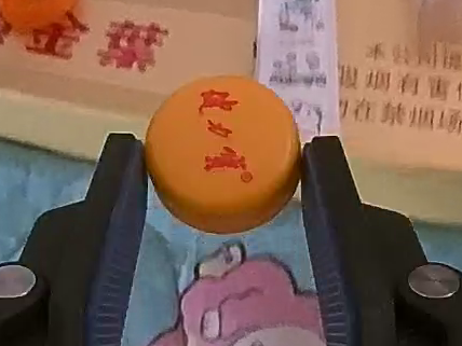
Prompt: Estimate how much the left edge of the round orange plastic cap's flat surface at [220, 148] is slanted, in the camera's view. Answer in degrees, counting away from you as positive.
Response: 3

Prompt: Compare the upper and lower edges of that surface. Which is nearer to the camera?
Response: Lower.

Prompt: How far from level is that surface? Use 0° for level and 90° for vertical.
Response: 7 deg.

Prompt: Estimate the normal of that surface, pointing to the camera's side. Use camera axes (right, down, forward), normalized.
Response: [-0.04, -0.36, -0.93]

